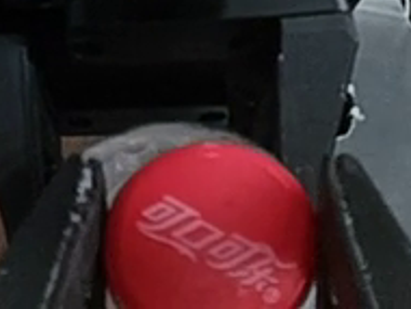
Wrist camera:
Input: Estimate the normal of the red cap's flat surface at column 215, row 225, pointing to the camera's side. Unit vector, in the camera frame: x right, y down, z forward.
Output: [0.02, -0.10, -0.99]
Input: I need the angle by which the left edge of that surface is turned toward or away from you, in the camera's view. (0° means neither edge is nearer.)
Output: 2 degrees toward
